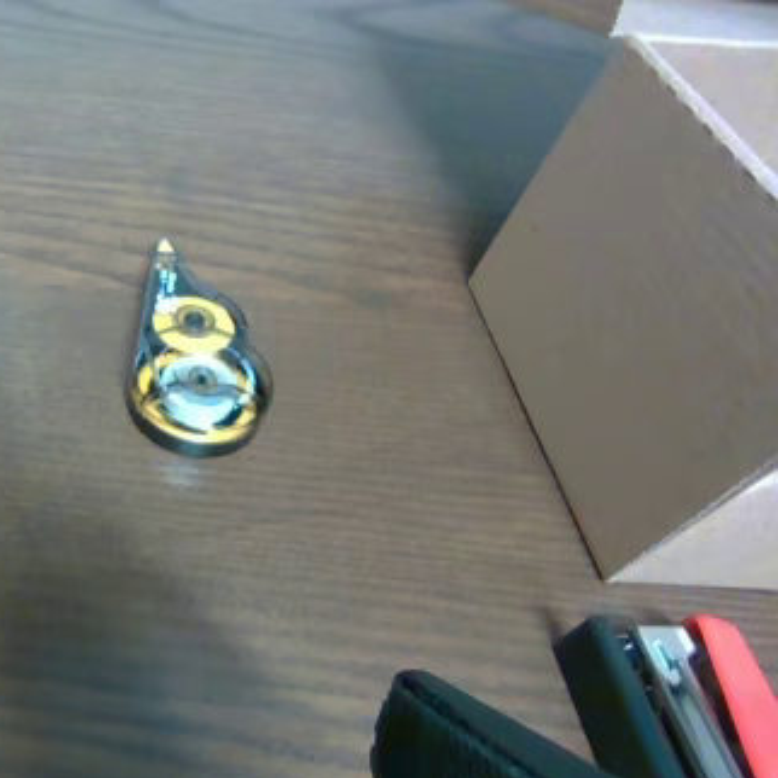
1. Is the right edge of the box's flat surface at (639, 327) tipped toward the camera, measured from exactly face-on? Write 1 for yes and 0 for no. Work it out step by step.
Normal (right, down, forward): [-0.91, -0.05, -0.42]
Result: 1
